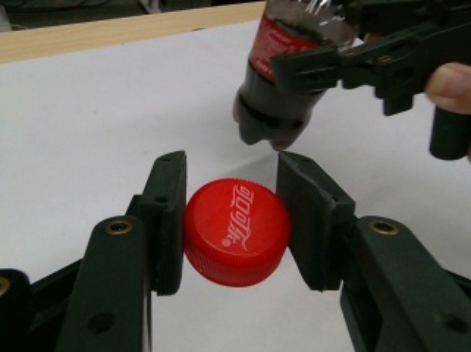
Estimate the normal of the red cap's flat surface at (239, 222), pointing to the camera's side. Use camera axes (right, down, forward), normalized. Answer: (0.20, -0.66, -0.72)
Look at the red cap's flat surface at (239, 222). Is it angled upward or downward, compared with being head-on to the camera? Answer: Upward
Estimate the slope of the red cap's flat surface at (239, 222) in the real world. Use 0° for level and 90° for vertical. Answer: 5°
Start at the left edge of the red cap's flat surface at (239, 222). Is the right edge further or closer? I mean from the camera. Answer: Further
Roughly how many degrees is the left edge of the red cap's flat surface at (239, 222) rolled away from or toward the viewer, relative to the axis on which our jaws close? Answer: Toward the viewer by 8°
